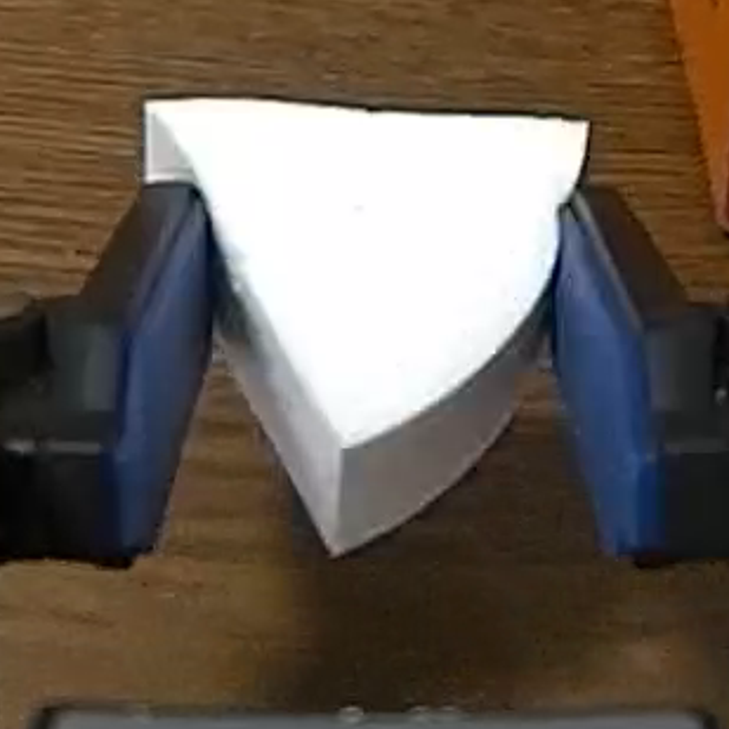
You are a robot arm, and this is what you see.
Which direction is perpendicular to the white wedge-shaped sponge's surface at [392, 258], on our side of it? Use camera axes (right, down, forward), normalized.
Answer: [0.04, -0.67, -0.74]
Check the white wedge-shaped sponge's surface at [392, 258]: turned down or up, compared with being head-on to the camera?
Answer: Up
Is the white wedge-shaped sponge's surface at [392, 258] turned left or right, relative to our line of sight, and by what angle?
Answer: 4° right
